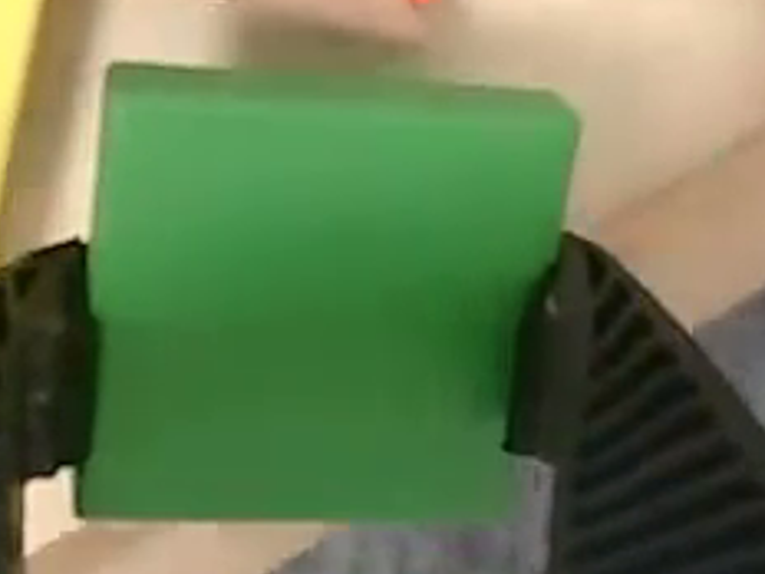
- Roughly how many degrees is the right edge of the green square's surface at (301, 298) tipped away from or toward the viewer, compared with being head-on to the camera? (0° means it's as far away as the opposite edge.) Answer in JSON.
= {"direction": "away", "degrees": 9}
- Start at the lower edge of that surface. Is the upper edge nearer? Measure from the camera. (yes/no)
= Yes.
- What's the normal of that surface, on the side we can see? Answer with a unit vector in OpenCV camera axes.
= x=0.18, y=0.47, z=-0.86
